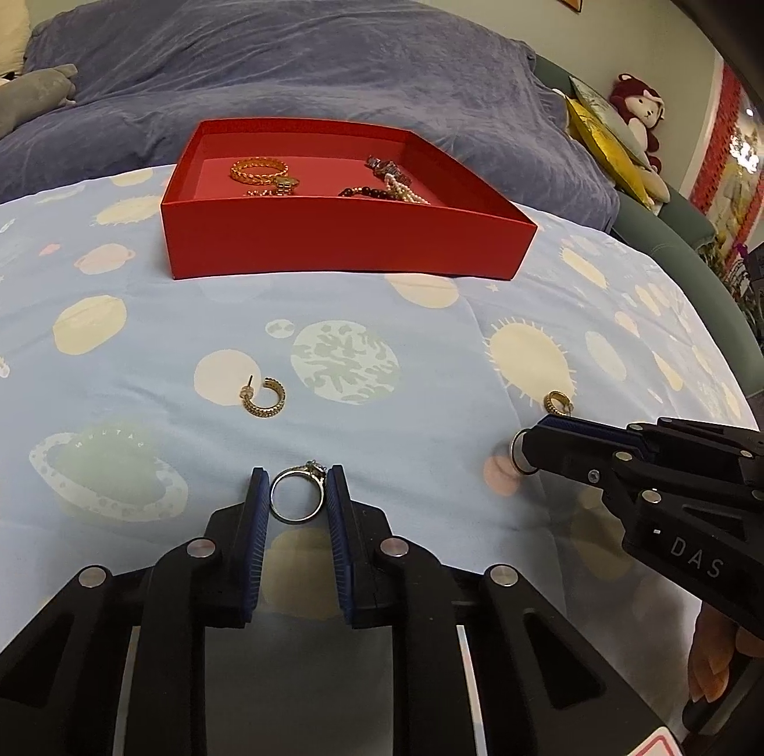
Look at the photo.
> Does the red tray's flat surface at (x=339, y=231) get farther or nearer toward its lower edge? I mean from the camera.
farther
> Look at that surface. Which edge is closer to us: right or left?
left
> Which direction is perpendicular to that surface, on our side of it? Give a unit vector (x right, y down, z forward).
x=0.27, y=0.79, z=-0.54
